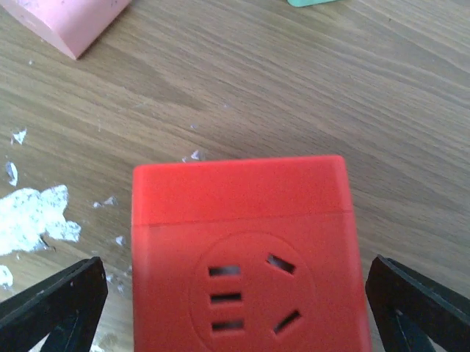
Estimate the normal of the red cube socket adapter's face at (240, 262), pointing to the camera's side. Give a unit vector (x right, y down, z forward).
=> (0.01, -0.15, -0.99)
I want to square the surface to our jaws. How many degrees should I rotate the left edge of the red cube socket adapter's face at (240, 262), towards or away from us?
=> Turn it away from us by 1°.
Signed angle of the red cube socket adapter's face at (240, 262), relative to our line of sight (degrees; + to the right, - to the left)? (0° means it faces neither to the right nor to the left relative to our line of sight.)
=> 2
